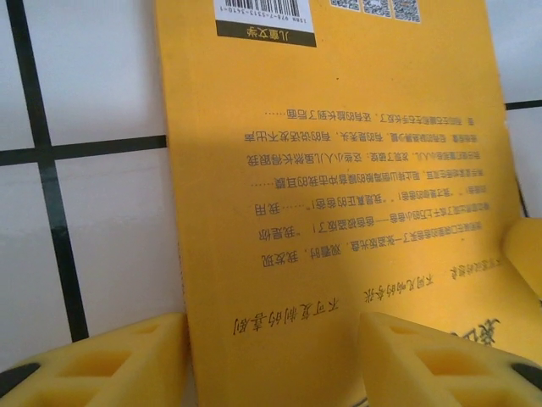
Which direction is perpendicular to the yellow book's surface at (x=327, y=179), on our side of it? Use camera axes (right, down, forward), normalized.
x=0.40, y=-0.12, z=-0.91
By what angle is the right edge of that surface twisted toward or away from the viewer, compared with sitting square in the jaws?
24° away from the viewer
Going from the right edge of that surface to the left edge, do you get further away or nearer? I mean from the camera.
nearer
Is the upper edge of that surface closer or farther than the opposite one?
farther
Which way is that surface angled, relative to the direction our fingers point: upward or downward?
upward
